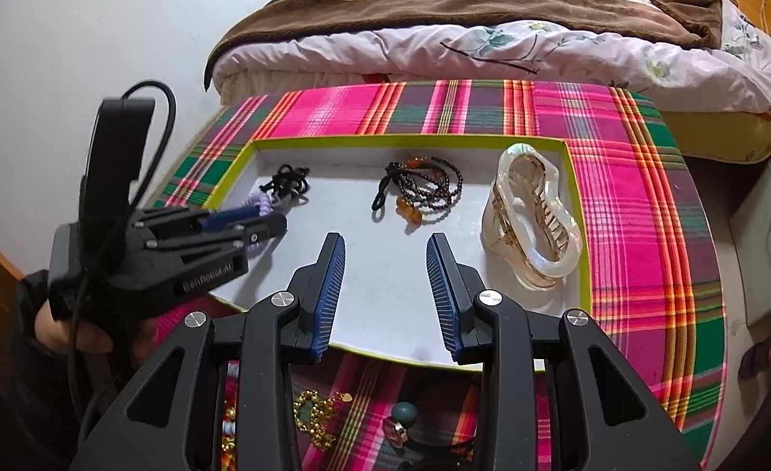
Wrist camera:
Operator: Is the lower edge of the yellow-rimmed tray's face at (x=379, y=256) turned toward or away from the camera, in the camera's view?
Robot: toward
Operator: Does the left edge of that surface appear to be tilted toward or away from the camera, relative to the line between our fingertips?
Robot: away
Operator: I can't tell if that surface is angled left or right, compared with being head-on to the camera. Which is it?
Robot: left
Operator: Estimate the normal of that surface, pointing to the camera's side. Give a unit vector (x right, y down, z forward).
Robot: [-0.22, -0.49, -0.84]
